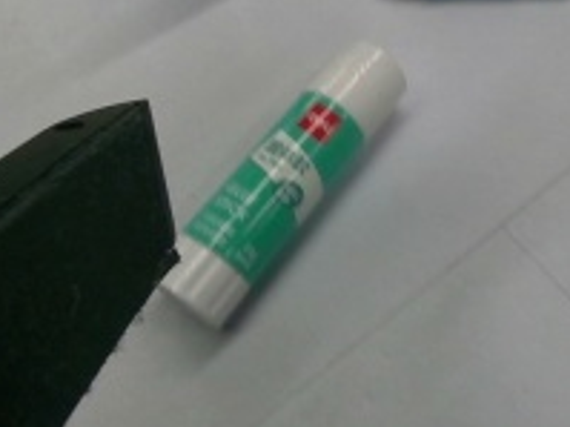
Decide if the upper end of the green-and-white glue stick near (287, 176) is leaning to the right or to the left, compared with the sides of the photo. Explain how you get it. Ends: upper (387, 56); lower (182, 303)
Result: right
